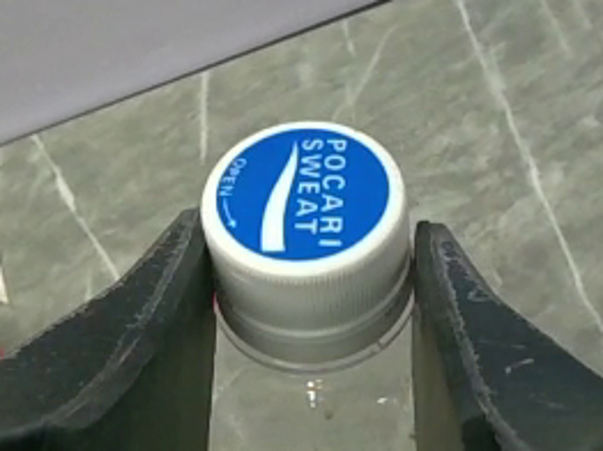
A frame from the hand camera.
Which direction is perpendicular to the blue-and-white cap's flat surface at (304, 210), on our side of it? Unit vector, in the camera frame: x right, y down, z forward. [-0.15, -0.62, -0.77]
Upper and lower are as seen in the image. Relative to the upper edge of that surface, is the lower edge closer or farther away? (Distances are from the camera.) closer
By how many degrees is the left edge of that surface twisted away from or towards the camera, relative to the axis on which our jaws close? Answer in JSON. {"direction": "away", "degrees": 6}
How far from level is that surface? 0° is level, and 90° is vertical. 1°
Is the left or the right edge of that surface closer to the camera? right
